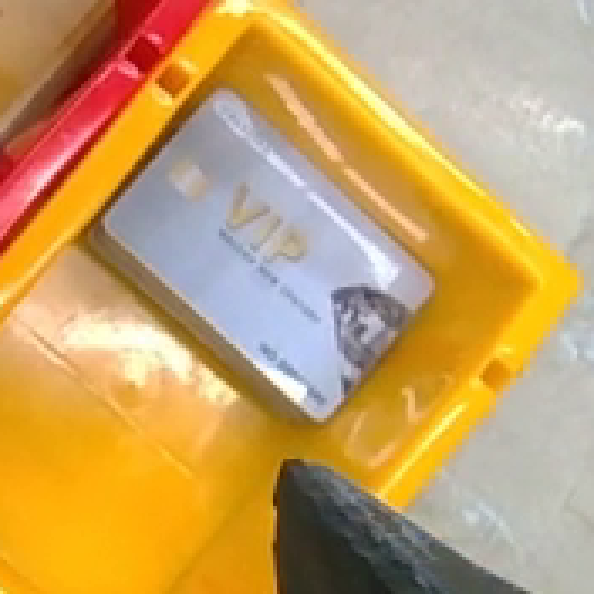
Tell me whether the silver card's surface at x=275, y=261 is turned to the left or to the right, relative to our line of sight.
To the right
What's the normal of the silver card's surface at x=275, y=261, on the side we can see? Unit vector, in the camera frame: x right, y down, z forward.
(0.33, -0.01, -0.94)
